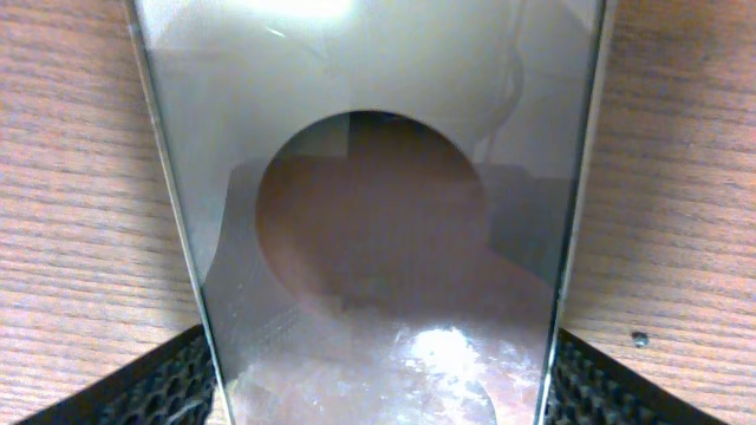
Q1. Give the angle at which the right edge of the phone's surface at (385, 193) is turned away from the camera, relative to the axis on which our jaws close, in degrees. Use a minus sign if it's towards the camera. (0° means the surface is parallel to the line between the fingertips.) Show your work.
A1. Normal (right, down, forward): [-0.02, 0.35, -0.94]
Line between the fingertips: [1.00, 0.01, -0.01]
Result: -1

